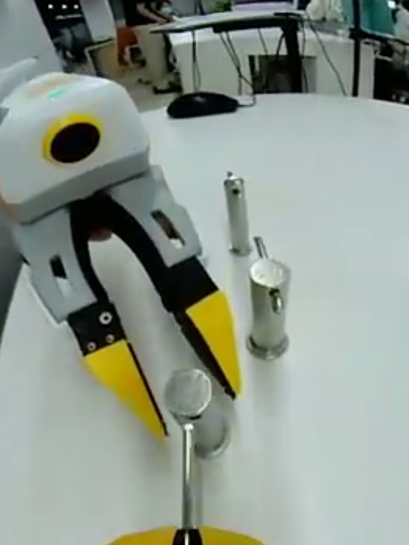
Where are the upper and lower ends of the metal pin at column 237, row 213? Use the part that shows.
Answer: column 232, row 172 and column 241, row 254
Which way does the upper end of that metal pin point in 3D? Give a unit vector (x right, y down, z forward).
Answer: [-0.14, -0.68, -0.72]
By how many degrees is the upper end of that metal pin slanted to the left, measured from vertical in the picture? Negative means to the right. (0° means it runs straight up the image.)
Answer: 6
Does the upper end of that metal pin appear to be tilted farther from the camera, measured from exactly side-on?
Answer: no
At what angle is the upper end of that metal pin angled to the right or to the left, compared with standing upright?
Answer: to the left by 1°
